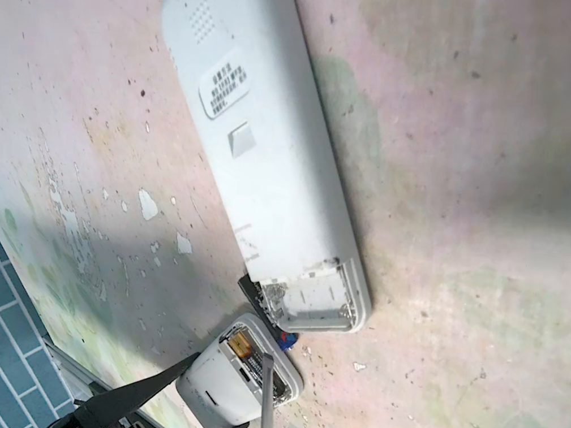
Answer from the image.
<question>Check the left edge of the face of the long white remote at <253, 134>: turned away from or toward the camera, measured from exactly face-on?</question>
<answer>away from the camera</answer>
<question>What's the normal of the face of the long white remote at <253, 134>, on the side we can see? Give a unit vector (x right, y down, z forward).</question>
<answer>(-0.63, 0.28, -0.73)</answer>
